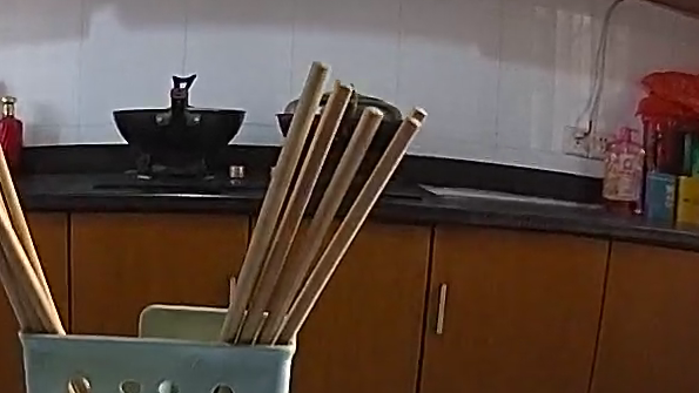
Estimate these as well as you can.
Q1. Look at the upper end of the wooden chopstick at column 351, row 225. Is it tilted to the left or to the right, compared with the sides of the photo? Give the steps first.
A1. Ends: upper column 421, row 108; lower column 280, row 344
Result: Right

